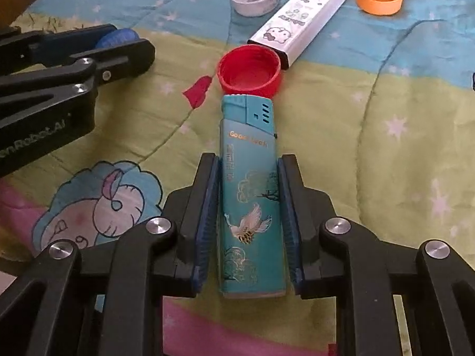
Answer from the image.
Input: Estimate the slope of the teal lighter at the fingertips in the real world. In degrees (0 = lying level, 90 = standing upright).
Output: 3°
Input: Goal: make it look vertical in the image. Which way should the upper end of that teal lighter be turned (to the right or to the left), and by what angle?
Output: turn it right by 3°
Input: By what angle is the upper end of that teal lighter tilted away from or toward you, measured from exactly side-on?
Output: away by 19°
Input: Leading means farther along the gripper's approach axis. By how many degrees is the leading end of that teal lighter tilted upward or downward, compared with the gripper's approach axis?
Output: up by 37°
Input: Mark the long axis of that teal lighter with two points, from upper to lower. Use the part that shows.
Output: <243, 94> and <255, 297>
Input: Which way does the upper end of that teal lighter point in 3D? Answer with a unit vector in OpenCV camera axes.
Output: x=-0.03, y=-0.94, z=0.35
